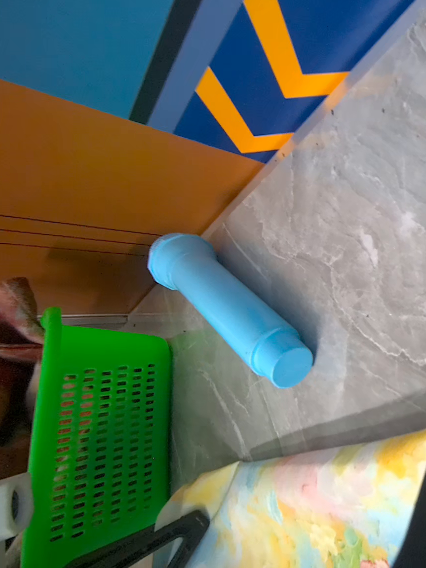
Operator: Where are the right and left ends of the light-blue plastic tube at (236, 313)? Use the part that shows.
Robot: (303, 378) and (159, 238)
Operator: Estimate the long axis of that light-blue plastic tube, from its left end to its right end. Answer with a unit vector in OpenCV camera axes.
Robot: [0.31, 0.34, -0.89]
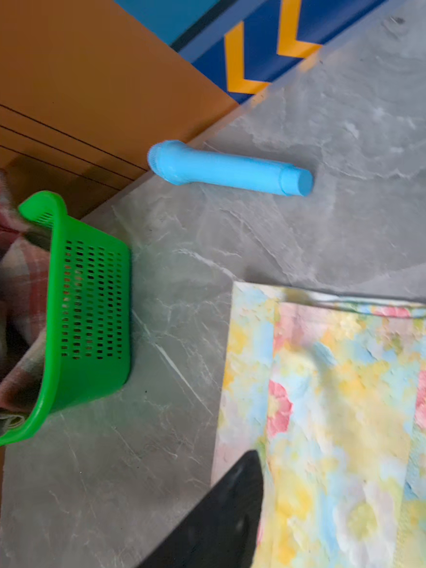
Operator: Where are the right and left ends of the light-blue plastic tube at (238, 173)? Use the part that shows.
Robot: (312, 184) and (148, 158)
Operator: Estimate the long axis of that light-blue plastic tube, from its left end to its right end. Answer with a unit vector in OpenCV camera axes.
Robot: [0.62, 0.23, -0.75]
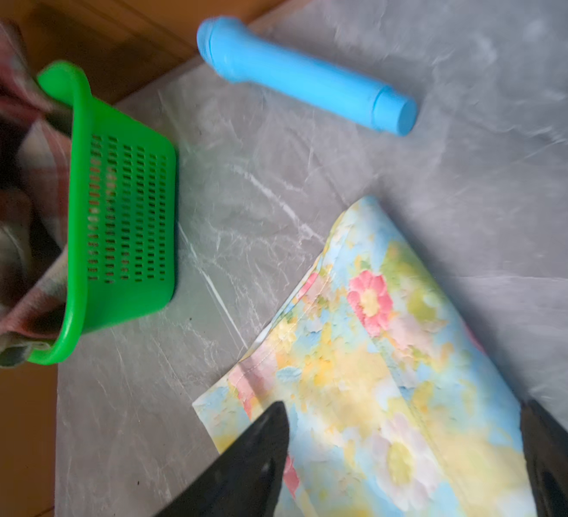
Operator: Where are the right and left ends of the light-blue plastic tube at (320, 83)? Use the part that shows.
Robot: (415, 120) and (197, 37)
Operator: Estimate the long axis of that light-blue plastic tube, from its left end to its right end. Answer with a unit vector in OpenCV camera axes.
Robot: [0.64, 0.46, -0.62]
